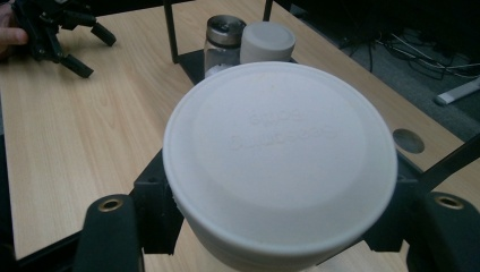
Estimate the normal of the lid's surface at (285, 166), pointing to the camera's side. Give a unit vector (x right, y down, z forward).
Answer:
[0.01, -0.57, -0.82]
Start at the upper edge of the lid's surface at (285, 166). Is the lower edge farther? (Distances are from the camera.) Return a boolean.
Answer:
False
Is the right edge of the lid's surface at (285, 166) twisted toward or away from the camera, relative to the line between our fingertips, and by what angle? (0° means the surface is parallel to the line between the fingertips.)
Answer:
0 degrees
